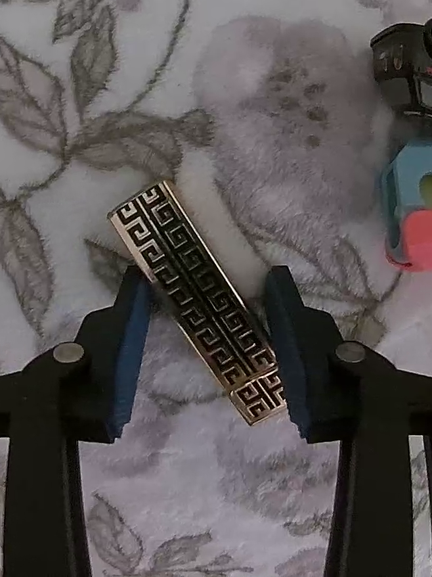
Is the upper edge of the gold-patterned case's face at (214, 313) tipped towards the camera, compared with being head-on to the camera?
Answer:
Yes.
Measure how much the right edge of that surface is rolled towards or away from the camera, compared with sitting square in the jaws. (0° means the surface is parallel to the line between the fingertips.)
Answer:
2° away from the camera.
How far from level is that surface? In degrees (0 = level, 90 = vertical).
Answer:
4°.
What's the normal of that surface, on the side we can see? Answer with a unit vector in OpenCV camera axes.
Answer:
(0.07, 0.20, -0.98)
